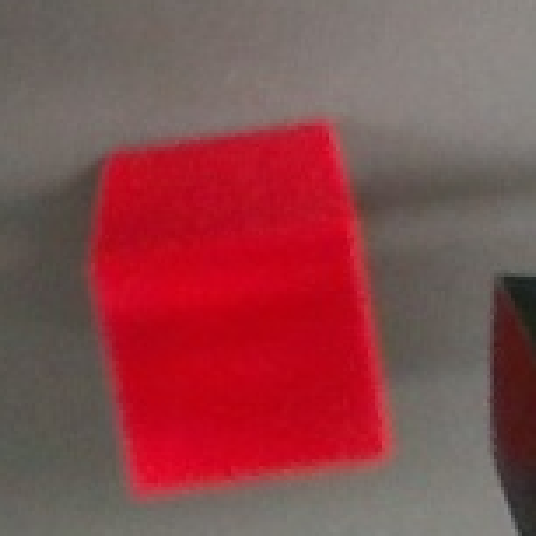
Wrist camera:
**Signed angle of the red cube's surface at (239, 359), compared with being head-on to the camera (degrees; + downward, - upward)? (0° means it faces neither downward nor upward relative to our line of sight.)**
30

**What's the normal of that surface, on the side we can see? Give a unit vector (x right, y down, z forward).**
(0.08, 0.44, -0.90)

